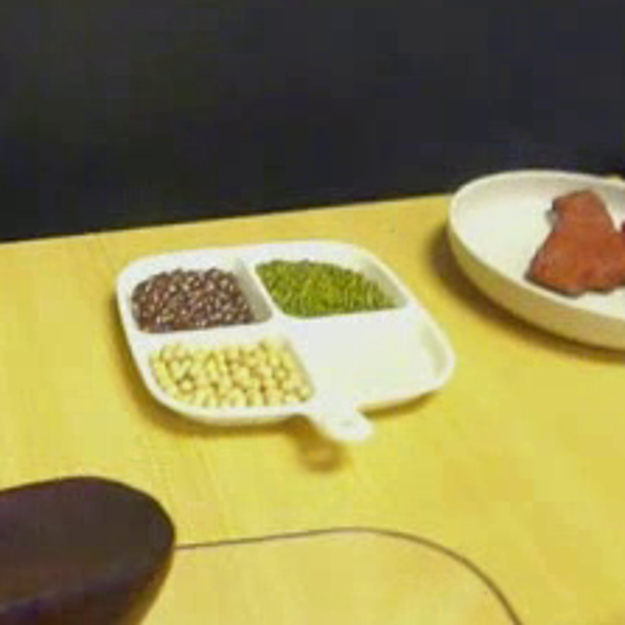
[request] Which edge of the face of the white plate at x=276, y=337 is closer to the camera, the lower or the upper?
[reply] The lower edge.
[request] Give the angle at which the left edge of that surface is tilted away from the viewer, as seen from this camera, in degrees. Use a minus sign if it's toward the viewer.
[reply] -7
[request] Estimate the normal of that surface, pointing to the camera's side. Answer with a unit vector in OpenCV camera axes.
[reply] [0.08, -0.84, -0.54]
